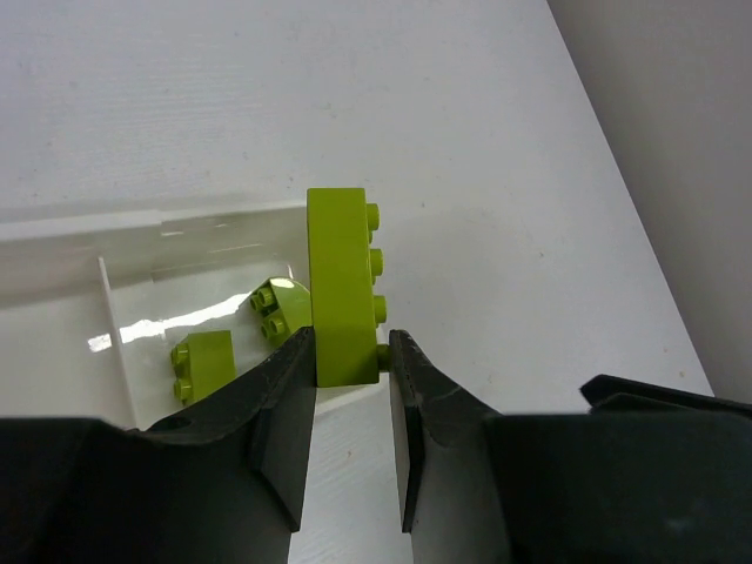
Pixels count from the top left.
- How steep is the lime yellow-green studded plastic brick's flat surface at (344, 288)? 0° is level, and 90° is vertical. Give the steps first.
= Normal (right, down, forward): [0.08, -0.17, -0.98]
Up: [0.49, -0.26, -0.83]
Result: 25 degrees
